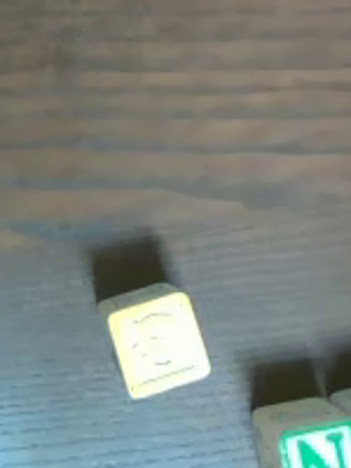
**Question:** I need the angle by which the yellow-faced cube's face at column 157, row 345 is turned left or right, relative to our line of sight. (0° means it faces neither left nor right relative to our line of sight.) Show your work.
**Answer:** Normal (right, down, forward): x=0.23, y=0.05, z=-0.97
Result: Right by 12 degrees.

